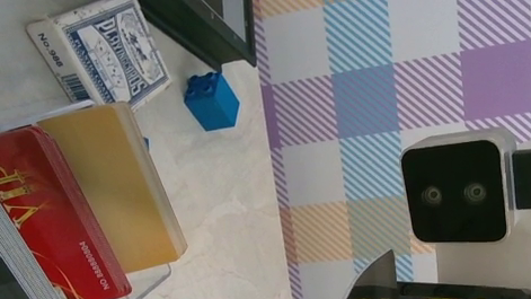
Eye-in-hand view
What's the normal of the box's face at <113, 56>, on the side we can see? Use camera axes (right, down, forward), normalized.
(0.91, -0.15, -0.40)
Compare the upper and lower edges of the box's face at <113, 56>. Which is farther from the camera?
the upper edge
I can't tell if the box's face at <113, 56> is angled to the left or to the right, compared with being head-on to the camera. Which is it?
to the right
